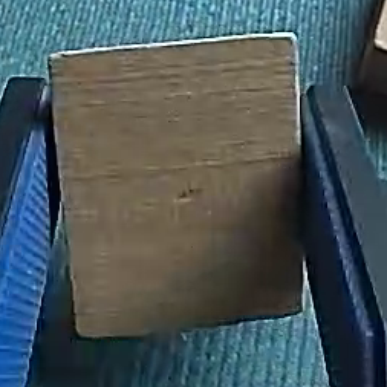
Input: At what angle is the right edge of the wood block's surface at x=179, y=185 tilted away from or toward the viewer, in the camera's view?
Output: Away by 4°.
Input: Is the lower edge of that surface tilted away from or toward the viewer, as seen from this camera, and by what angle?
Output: Away by 17°.
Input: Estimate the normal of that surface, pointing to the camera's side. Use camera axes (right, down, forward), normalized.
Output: (0.07, 0.29, -0.95)
